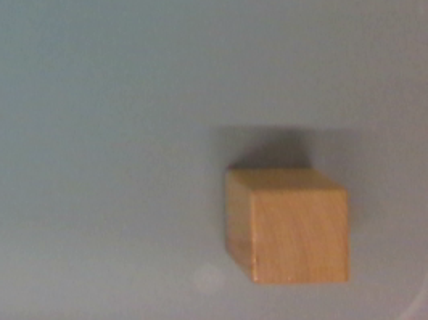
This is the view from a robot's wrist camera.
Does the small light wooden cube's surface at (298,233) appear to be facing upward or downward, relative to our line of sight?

down

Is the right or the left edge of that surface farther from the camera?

right

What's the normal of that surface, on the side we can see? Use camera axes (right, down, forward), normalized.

x=0.24, y=0.20, z=-0.95

